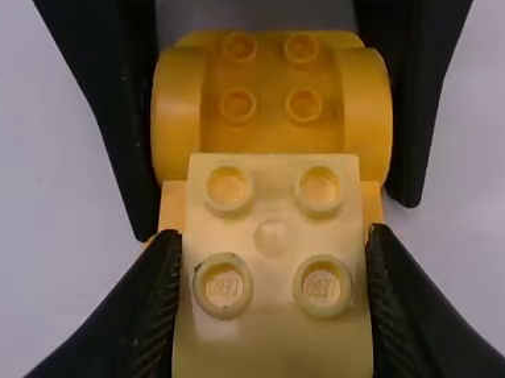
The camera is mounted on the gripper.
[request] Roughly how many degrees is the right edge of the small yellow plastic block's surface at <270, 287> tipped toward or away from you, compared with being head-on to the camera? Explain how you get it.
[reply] Normal (right, down, forward): (-0.04, -0.27, -0.96)
Result: 0 deg
